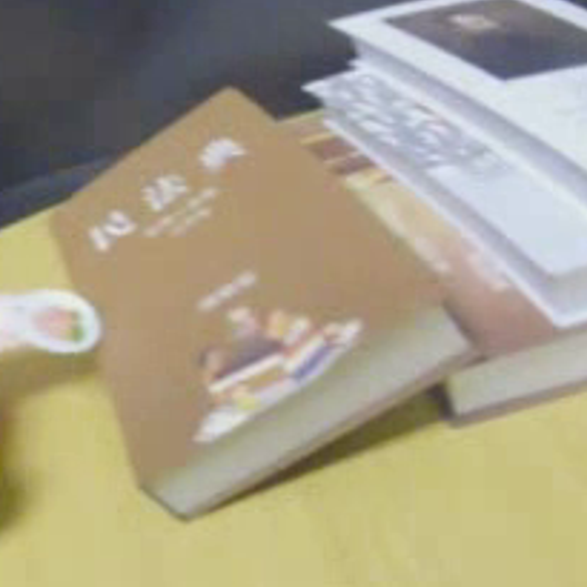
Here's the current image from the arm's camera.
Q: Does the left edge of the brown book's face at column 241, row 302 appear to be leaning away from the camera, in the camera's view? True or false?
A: true
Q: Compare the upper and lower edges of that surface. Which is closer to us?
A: the lower edge
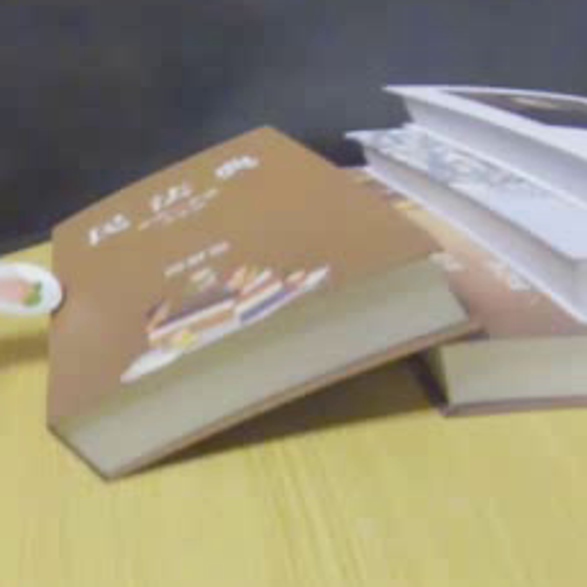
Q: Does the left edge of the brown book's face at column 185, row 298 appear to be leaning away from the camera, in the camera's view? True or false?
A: true
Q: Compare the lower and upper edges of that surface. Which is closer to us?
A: the lower edge
